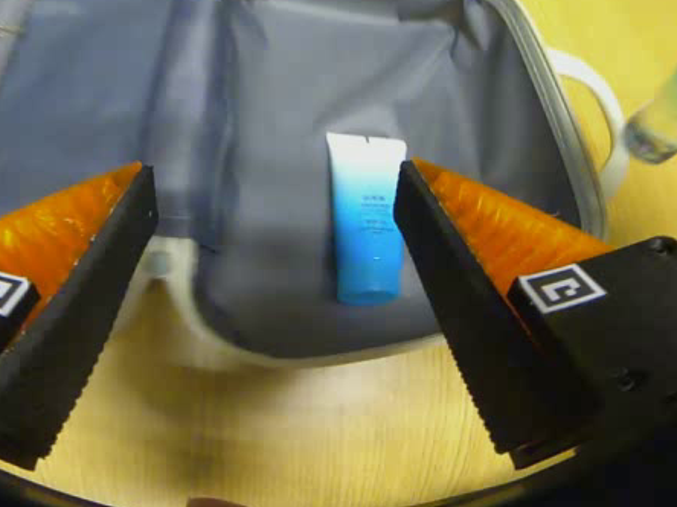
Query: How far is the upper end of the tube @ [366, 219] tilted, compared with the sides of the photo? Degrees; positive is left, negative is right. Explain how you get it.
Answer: Ends: upper [360, 130]; lower [369, 306]
Result: 3
